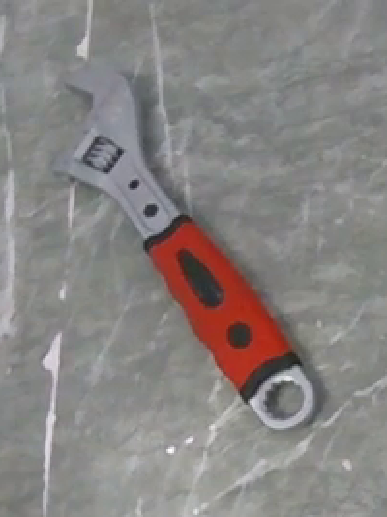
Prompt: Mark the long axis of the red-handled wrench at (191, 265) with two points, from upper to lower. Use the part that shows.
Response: (57, 81) and (305, 422)

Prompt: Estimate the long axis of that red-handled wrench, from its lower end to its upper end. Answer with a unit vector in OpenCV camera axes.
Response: [-0.45, -0.64, 0.62]

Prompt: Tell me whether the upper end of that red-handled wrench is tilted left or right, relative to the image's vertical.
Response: Left.

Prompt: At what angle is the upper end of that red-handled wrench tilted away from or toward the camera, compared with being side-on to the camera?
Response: 41 degrees away.

